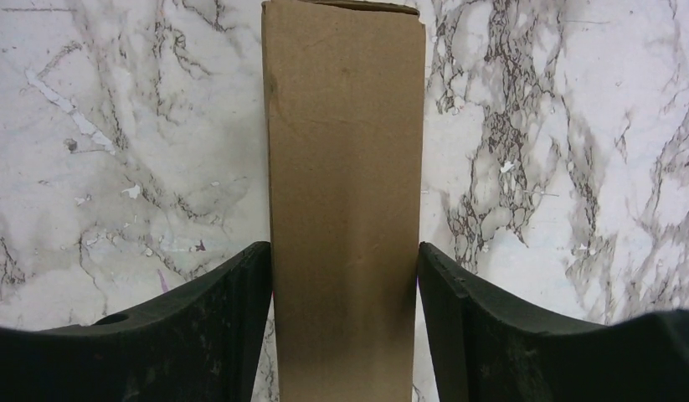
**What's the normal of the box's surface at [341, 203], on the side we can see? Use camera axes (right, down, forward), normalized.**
(0.18, 0.20, -0.96)

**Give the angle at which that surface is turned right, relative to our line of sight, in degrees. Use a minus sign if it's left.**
10

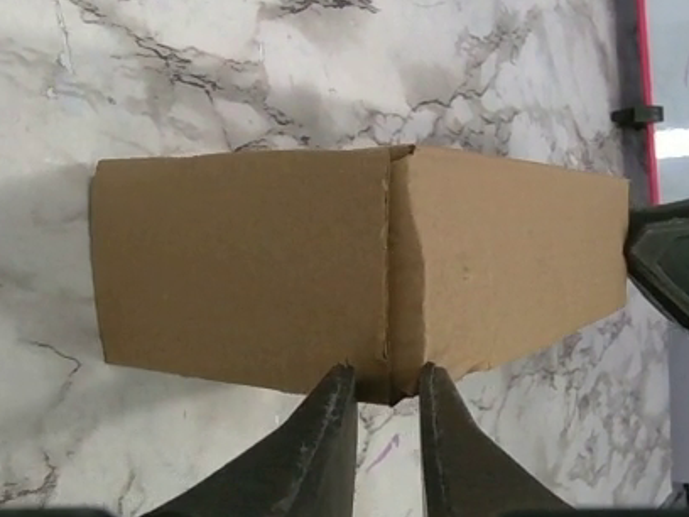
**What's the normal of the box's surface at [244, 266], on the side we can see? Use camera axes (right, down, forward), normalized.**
(-0.58, 0.14, -0.80)

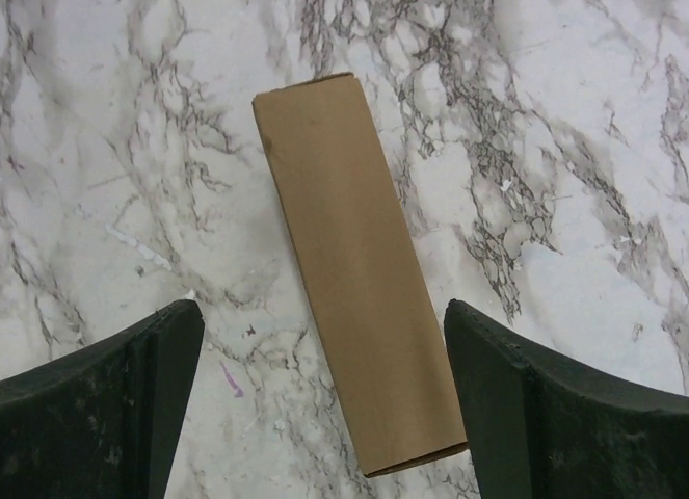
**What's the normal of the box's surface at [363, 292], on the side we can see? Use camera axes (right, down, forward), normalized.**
(0.01, -0.10, -0.99)

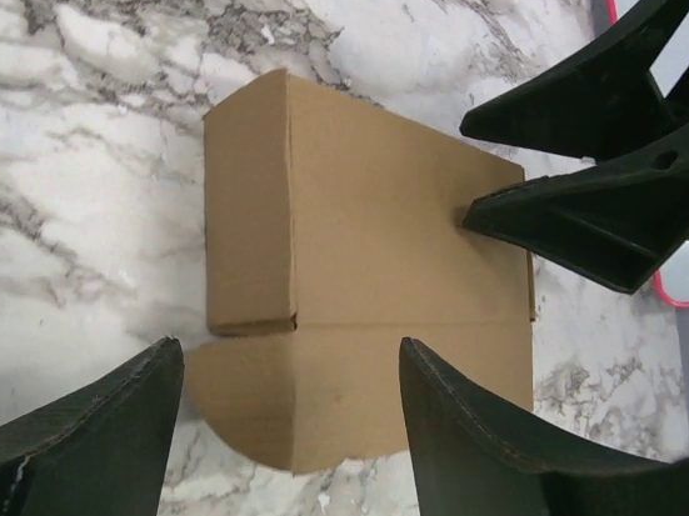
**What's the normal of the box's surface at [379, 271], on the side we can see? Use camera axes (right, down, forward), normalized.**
(0.70, -0.14, -0.71)

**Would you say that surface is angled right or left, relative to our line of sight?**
right

